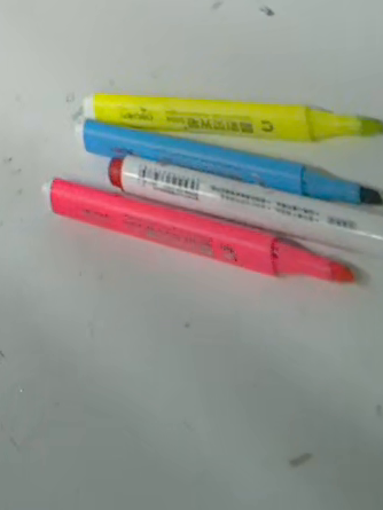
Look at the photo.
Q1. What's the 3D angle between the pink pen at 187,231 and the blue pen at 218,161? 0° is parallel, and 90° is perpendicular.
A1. 1 deg

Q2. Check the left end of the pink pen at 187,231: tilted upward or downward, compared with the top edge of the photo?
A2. upward

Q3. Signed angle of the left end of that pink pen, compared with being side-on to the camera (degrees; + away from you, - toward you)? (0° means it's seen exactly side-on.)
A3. 16

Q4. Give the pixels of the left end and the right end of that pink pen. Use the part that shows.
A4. 45,193 and 354,276

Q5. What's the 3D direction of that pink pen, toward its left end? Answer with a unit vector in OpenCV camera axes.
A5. (-0.95, -0.15, 0.26)

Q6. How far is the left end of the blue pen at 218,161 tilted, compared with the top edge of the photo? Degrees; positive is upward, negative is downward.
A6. 13

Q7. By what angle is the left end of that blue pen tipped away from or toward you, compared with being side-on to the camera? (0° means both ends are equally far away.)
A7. away from me by 15 deg

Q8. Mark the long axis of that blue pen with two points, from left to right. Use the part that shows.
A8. 80,130 and 382,198

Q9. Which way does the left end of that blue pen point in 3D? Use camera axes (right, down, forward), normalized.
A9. (-0.95, -0.17, 0.28)

